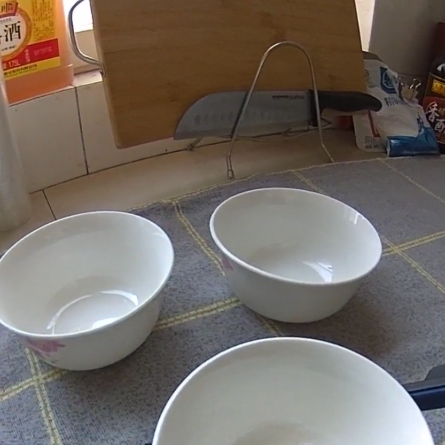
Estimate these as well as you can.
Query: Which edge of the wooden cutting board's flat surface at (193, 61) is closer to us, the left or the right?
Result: Left
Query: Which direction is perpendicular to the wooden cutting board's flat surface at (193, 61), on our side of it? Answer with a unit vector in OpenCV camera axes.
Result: x=0.54, y=0.16, z=-0.83
